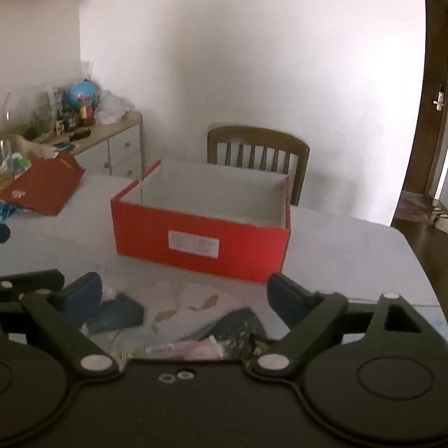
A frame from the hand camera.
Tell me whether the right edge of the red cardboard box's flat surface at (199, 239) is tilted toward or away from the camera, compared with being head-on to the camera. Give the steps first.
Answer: Normal (right, down, forward): (-0.21, 0.54, -0.81)
Result: Toward.
